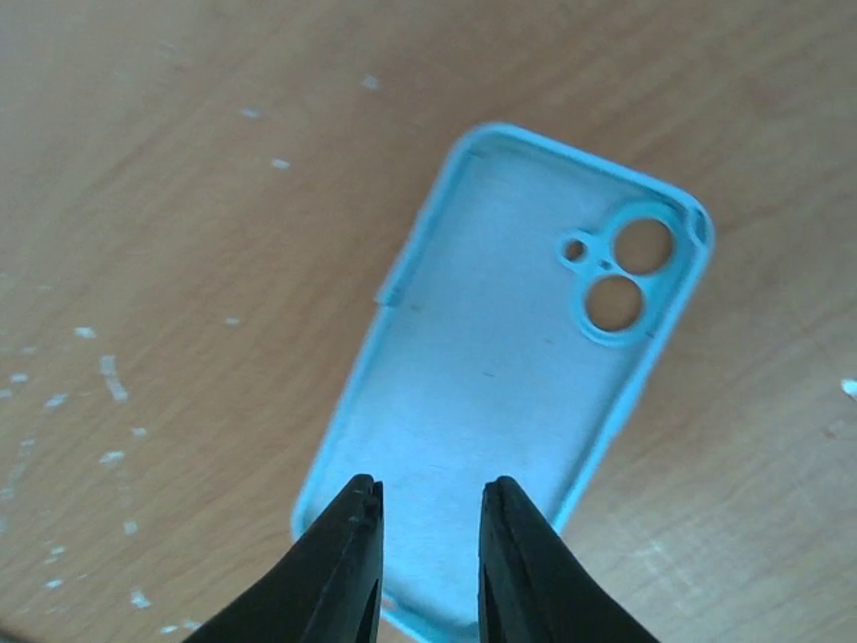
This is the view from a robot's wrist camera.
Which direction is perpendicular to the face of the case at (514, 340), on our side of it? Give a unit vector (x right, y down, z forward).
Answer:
(-0.31, 0.03, -0.95)
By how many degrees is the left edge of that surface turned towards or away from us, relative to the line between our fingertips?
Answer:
Away from us by 17°.
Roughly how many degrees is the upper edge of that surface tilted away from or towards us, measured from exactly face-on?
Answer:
Towards us by 4°.
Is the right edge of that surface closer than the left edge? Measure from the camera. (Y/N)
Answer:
Y
